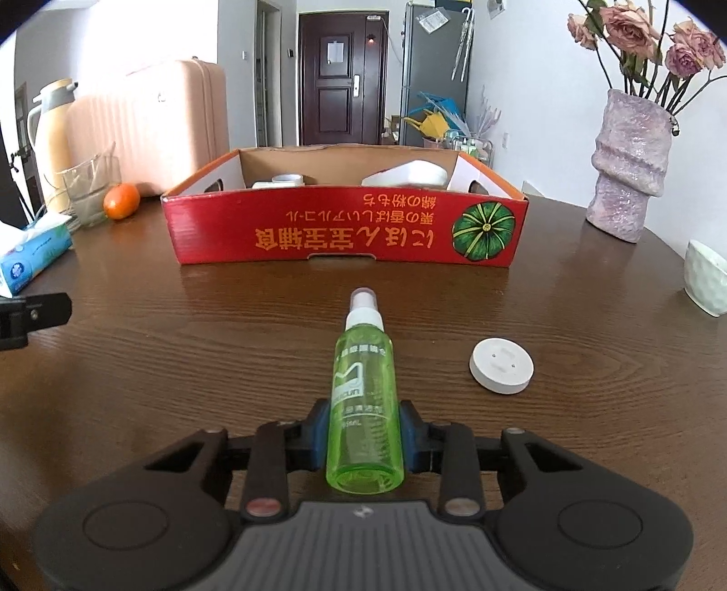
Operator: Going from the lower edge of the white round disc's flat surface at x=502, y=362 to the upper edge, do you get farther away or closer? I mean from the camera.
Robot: farther away
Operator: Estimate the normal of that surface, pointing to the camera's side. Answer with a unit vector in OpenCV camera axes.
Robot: [0.02, -0.81, -0.59]
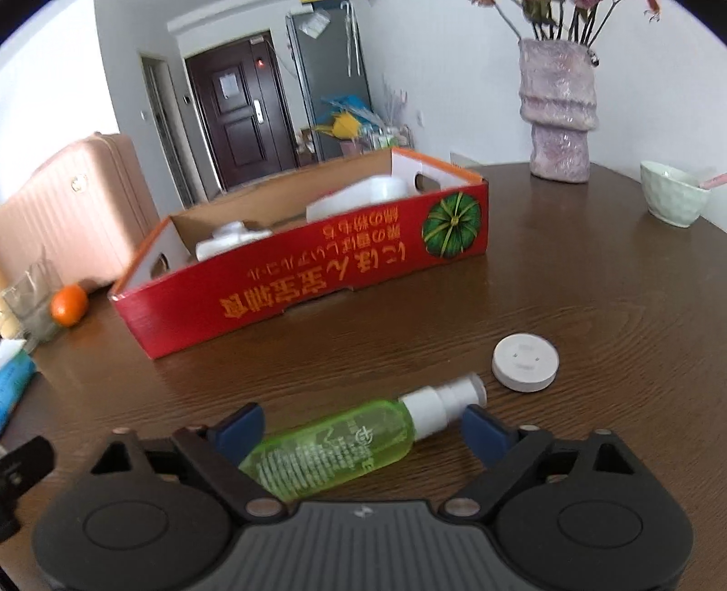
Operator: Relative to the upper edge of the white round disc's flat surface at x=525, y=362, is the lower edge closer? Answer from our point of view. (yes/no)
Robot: yes
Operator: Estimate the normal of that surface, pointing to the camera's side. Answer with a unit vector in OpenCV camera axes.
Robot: [-0.17, -0.79, -0.58]
